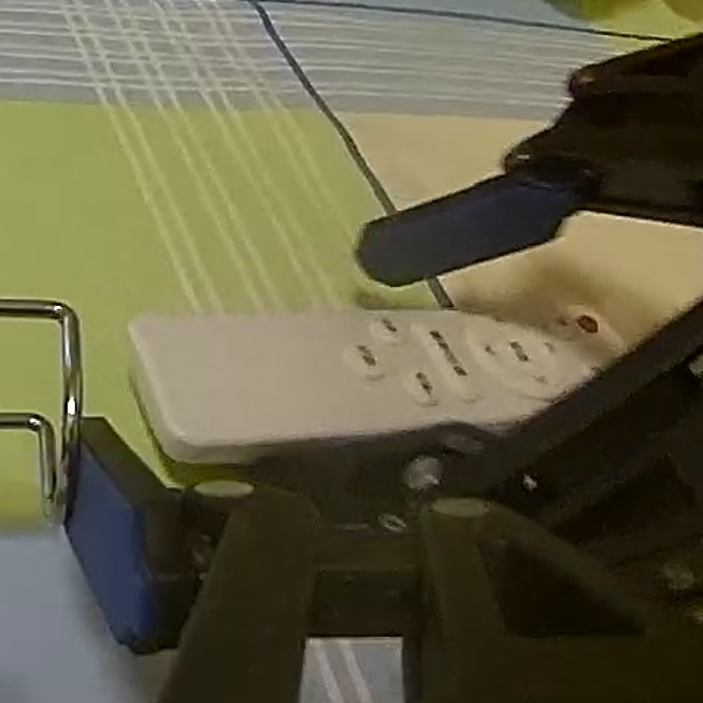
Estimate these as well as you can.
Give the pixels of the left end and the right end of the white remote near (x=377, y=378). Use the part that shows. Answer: (x=131, y=393) and (x=620, y=354)
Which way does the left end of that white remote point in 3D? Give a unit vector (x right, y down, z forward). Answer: (-0.87, 0.04, -0.50)
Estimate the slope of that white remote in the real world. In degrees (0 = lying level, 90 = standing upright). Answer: 1 degree.
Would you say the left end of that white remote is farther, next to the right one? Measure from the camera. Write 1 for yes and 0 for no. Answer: 0
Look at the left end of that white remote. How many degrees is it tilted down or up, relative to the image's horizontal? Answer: Down by 4 degrees.
